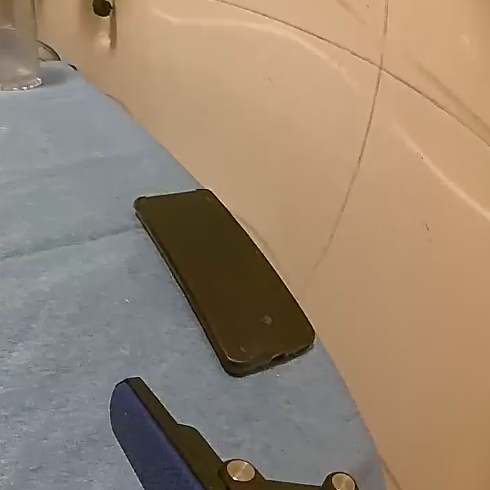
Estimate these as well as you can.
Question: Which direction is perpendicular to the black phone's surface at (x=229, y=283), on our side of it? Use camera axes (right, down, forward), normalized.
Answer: [0.30, -0.76, -0.58]

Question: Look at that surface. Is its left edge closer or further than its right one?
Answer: closer

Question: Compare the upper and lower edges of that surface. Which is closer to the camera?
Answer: the lower edge

